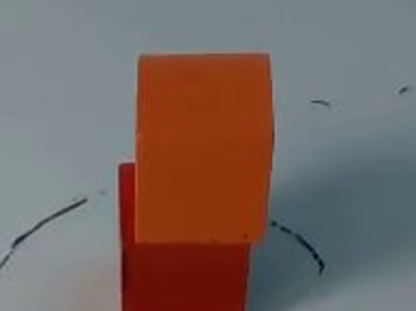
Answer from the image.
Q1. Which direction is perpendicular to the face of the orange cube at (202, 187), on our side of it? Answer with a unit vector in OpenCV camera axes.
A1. x=0.04, y=0.58, z=-0.82

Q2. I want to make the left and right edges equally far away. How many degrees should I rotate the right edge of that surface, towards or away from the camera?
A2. turn it 3° towards the camera

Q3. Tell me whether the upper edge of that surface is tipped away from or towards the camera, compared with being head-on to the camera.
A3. towards the camera

